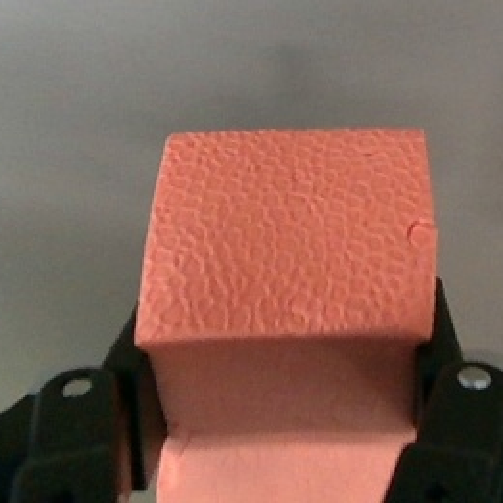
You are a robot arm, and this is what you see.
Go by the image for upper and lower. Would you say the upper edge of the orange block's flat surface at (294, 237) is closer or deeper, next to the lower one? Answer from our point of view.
deeper
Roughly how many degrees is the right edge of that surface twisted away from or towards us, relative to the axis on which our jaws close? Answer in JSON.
{"direction": "none", "degrees": 0}
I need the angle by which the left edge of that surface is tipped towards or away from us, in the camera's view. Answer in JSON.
{"direction": "away", "degrees": 3}
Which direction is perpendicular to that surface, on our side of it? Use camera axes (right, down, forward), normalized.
(-0.10, -0.51, -0.85)
